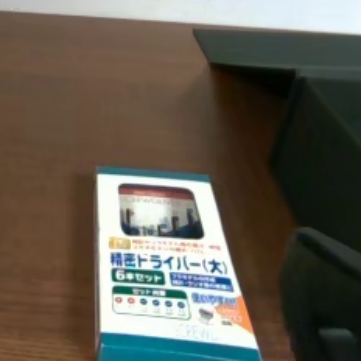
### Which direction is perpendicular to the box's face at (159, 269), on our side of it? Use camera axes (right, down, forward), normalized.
x=0.18, y=-0.75, z=-0.64

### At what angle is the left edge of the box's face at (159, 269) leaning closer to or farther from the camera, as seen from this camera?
Closer by 12 deg

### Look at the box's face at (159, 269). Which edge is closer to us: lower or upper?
Lower

